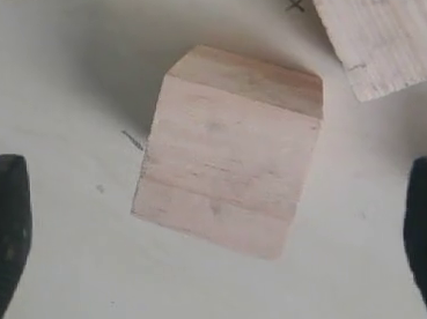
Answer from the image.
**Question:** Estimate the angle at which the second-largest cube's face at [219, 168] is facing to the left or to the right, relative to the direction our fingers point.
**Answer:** Left by 12°.

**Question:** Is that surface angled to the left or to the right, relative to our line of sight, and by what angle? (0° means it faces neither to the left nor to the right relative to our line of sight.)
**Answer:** Left by 11°.

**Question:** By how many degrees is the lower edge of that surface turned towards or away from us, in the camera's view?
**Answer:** Away by 22°.

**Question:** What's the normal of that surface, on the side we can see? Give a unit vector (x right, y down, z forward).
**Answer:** x=-0.19, y=0.36, z=-0.91

